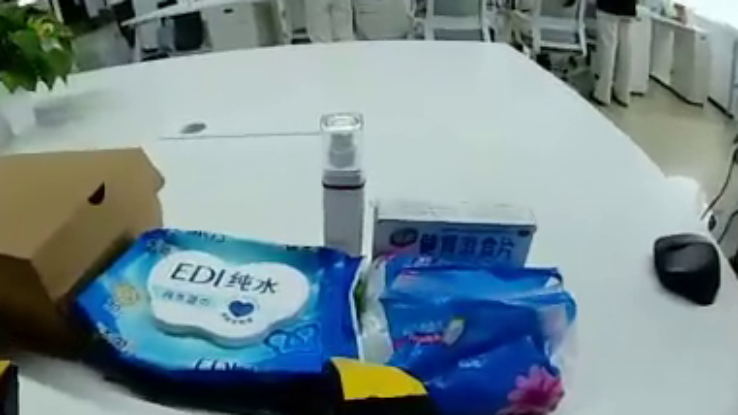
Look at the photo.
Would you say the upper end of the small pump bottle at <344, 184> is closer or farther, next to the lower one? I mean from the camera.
Closer
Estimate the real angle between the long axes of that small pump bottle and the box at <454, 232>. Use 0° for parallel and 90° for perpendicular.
89°
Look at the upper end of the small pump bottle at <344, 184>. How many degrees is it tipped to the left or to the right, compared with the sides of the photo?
Right by 1°
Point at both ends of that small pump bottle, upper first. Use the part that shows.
<343, 112> and <342, 255>
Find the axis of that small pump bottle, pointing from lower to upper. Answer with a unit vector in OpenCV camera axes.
[0.04, -0.92, -0.39]
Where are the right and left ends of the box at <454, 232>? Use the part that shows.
<534, 237> and <371, 226>
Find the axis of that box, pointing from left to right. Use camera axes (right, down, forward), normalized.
[1.00, 0.07, -0.01]
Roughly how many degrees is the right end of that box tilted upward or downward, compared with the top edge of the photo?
Down by 4°
